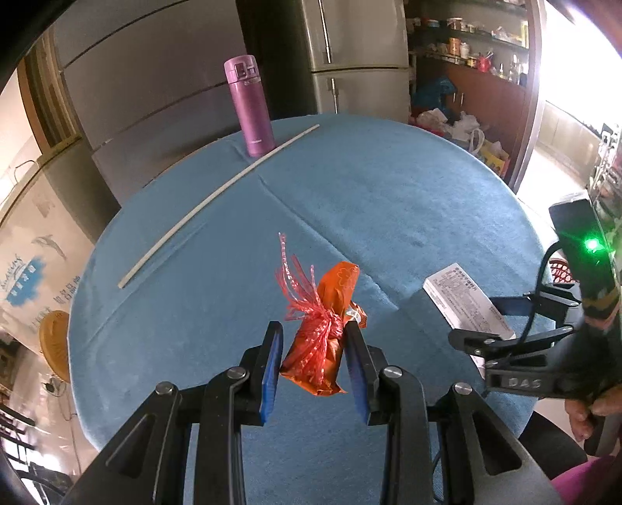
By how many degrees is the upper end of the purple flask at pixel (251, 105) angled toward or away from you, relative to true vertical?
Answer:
2° toward me
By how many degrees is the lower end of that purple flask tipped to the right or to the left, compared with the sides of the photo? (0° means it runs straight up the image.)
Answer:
15° to the right
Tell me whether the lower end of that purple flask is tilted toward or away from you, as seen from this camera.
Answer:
away from me
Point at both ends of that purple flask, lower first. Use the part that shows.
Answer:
(265, 155) and (238, 56)
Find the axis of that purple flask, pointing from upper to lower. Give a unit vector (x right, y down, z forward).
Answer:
(0.13, 0.63, 0.77)
